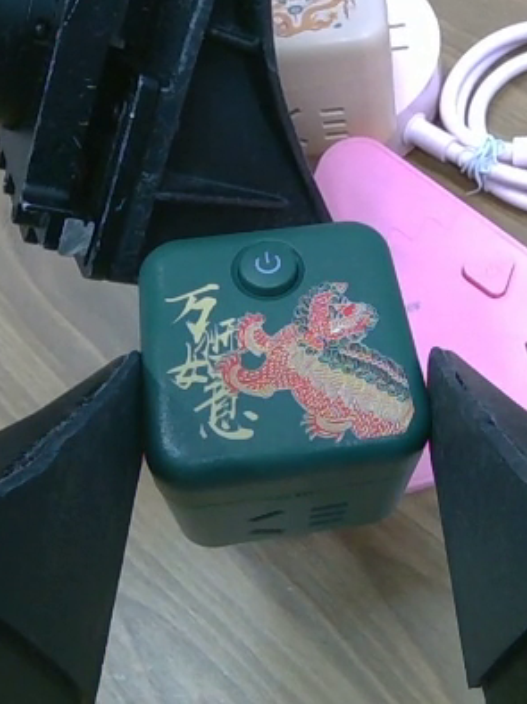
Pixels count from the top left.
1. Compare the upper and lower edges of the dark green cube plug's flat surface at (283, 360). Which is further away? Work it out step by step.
Normal (right, down, forward): (-0.03, -0.36, -0.93)
Result: the upper edge
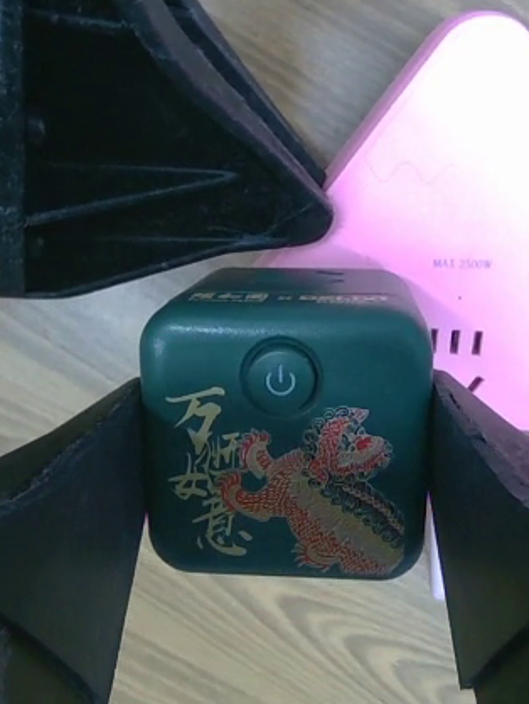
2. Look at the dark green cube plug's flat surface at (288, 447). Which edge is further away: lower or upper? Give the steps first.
Normal (right, down, forward): (-0.08, 0.28, -0.96)
Result: the lower edge
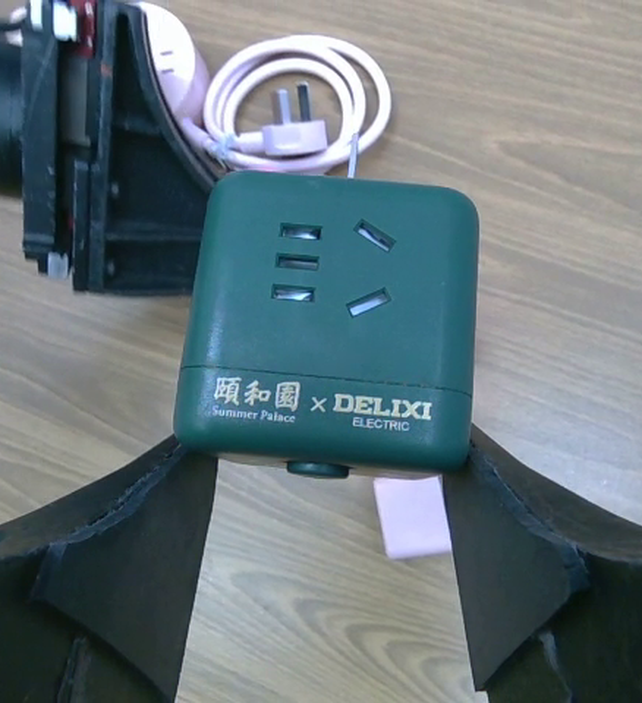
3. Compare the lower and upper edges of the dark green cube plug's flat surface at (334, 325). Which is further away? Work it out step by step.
Normal (right, down, forward): (-0.03, -0.23, -0.97)
Result: the upper edge
